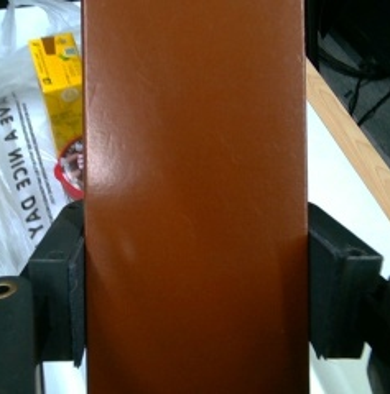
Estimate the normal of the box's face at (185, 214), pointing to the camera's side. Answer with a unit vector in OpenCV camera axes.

(0.12, 0.03, -0.99)

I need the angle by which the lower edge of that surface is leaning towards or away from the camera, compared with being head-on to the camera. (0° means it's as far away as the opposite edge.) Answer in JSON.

{"direction": "away", "degrees": 4}

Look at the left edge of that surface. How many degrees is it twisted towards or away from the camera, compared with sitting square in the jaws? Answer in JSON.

{"direction": "none", "degrees": 0}

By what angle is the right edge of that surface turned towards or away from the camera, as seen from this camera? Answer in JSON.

{"direction": "away", "degrees": 5}

